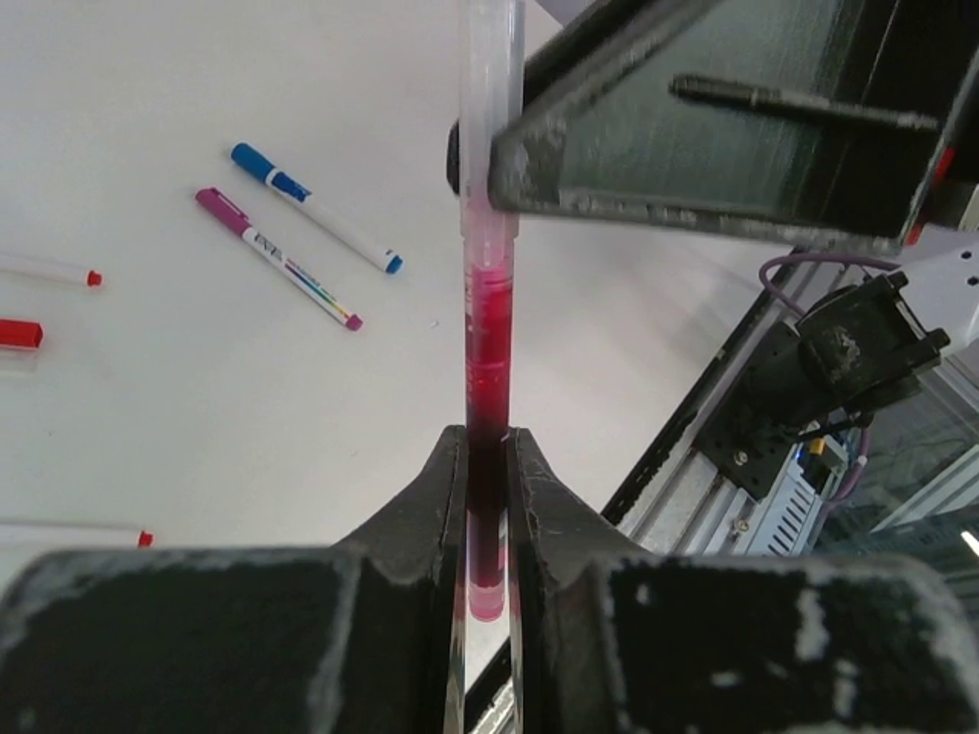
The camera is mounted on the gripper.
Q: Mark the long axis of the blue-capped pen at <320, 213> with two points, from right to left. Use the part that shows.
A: <396, 272> and <234, 147>
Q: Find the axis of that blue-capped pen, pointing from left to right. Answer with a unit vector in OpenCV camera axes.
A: [0.79, 0.61, 0.06]
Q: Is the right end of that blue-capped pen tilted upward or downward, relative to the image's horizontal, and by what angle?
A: Down by 38°.
